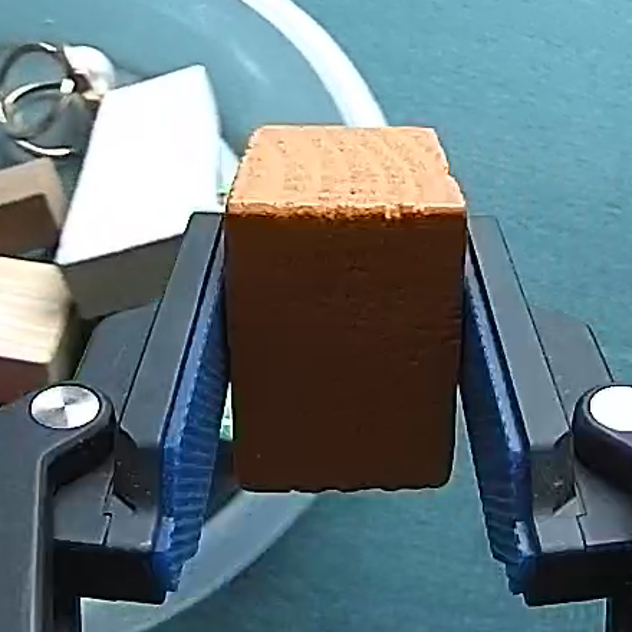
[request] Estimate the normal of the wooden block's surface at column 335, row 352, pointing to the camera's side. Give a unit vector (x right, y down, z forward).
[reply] x=-0.02, y=0.50, z=-0.87
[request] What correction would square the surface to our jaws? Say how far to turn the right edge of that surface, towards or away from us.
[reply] 0°
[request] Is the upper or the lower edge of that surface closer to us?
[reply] the upper edge
